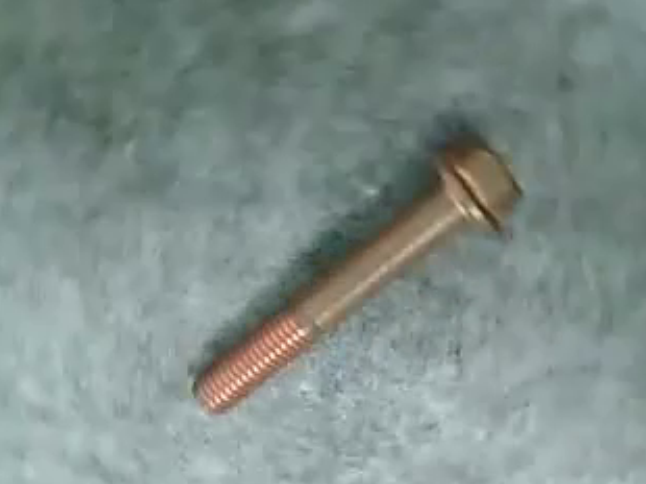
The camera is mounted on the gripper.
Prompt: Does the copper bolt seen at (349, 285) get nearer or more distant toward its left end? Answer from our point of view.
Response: More distant.

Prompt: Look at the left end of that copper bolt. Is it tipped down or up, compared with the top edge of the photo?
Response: Down.

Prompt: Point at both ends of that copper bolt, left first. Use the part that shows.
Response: (200, 404) and (503, 161)

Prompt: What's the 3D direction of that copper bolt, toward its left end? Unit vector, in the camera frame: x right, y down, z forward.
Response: x=-0.77, y=0.62, z=0.16

